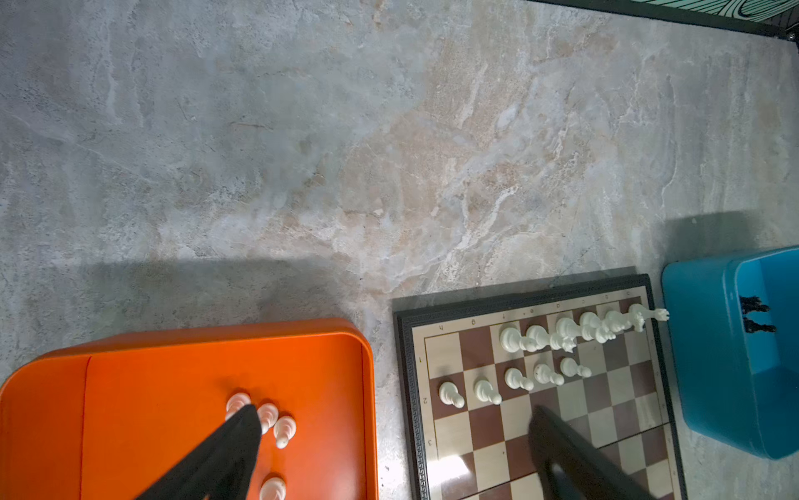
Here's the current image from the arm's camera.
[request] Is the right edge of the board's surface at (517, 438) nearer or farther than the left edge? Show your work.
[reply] Normal (right, down, forward): x=0.28, y=-0.12, z=-0.95
Result: farther
